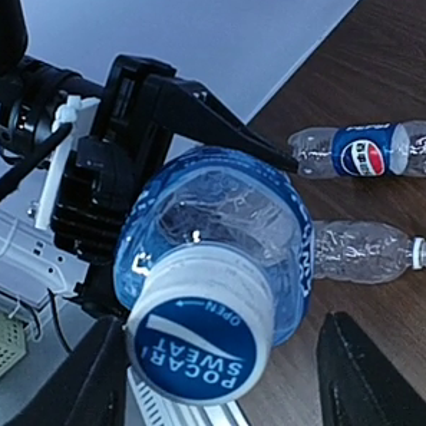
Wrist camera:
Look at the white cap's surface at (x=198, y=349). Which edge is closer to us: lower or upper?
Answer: Upper.
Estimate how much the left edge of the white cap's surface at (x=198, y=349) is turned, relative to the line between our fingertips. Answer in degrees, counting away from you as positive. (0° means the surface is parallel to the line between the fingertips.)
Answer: 2
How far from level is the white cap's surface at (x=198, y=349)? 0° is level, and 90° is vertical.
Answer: 53°.
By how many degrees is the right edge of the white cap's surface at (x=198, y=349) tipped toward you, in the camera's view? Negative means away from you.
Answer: 6
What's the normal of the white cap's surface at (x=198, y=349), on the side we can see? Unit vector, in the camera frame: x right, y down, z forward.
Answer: (-0.06, 0.18, -0.98)
